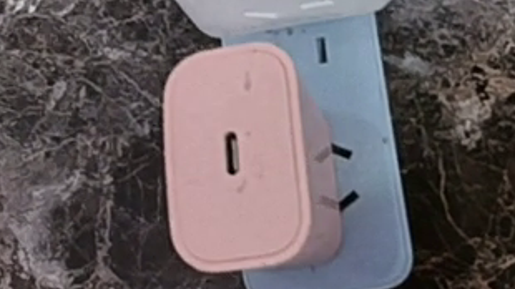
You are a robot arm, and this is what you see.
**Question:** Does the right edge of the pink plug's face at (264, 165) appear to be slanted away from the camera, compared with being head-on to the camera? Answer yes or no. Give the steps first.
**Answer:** Normal (right, down, forward): [-0.27, -0.21, -0.94]
Result: no

